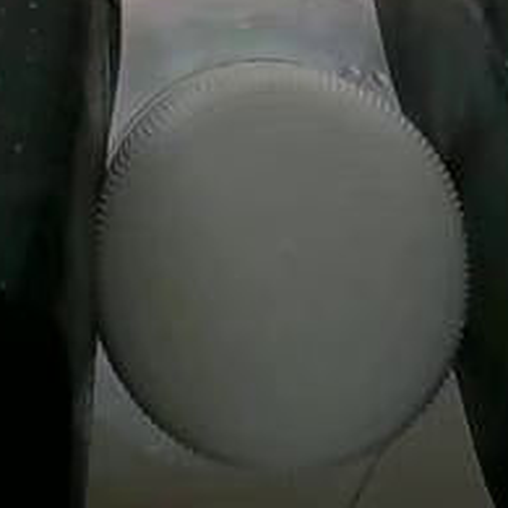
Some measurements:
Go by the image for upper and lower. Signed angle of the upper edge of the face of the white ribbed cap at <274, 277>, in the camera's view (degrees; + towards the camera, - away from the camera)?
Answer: 13
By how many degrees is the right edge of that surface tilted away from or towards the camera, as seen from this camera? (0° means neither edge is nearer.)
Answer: 5° away from the camera
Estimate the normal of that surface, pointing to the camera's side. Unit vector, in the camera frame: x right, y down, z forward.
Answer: [0.06, 0.21, -0.98]
